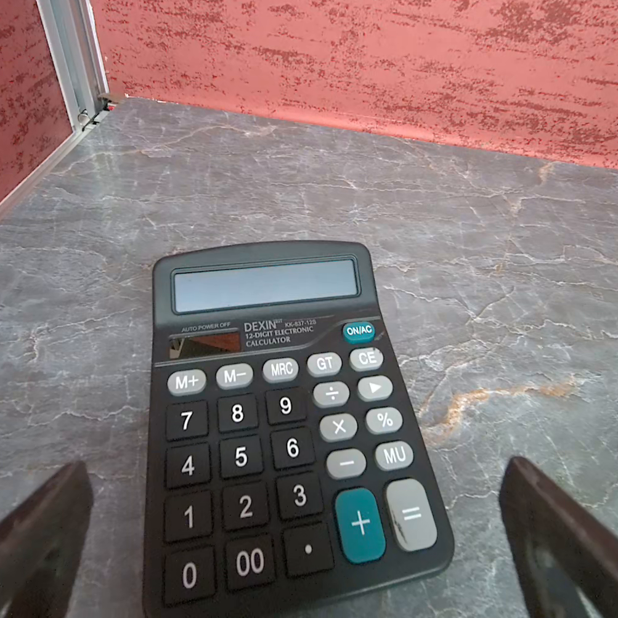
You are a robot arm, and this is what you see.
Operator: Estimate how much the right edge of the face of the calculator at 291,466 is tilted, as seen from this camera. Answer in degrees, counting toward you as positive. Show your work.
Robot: Normal (right, down, forward): x=0.14, y=-0.51, z=-0.85
Result: -6
